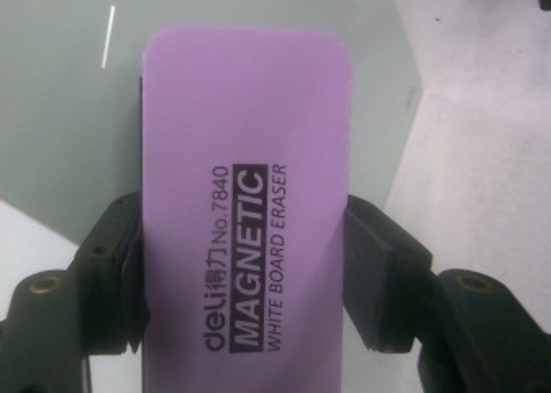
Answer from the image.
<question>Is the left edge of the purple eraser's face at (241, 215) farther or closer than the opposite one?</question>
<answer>closer</answer>
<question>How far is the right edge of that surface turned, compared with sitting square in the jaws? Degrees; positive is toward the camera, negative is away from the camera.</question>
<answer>-4</answer>
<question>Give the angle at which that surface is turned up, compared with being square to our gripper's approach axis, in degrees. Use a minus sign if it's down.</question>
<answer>18</answer>
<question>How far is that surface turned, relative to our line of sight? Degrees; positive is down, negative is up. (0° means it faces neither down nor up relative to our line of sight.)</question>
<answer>3</answer>
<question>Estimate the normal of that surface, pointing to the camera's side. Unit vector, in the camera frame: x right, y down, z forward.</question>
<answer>x=0.27, y=0.00, z=-0.96</answer>
